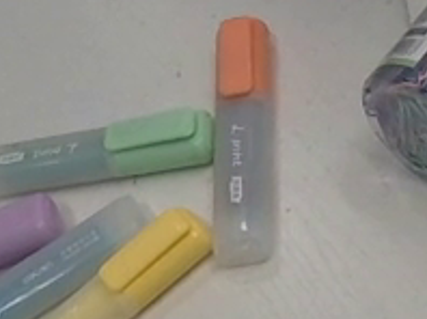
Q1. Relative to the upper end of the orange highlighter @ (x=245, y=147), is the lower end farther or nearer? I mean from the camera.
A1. nearer

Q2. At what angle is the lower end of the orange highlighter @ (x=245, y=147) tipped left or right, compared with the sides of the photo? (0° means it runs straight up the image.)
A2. 0°

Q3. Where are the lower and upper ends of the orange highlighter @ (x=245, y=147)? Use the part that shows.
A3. (x=245, y=266) and (x=245, y=17)

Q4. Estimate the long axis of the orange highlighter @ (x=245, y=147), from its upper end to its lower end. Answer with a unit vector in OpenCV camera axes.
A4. x=-0.03, y=0.82, z=-0.57

